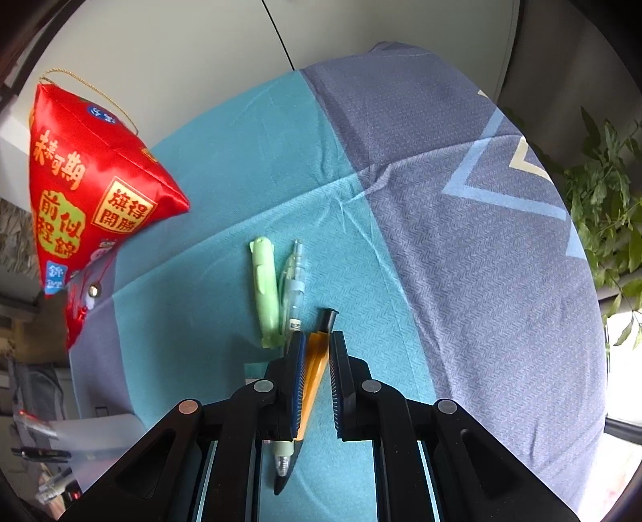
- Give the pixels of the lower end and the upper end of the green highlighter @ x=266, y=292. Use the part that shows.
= x=274, y=347 and x=260, y=236
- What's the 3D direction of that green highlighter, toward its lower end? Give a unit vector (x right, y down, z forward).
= [0.16, 0.96, -0.23]
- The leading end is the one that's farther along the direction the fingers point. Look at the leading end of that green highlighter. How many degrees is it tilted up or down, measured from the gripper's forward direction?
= 65 deg up
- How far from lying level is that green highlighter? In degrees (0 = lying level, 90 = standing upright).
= 4 deg
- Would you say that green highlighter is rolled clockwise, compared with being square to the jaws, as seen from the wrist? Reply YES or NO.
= NO
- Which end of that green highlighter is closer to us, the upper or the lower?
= the lower end
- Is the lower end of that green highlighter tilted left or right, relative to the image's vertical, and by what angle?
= 7 deg right
